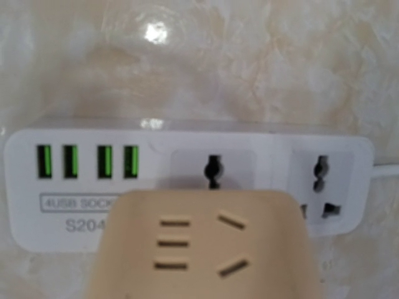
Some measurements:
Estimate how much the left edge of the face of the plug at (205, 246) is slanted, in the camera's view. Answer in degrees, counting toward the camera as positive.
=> 0
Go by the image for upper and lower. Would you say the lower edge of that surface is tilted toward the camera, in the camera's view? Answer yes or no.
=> Yes.
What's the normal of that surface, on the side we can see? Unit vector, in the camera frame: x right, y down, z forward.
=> [-0.01, -0.81, -0.59]
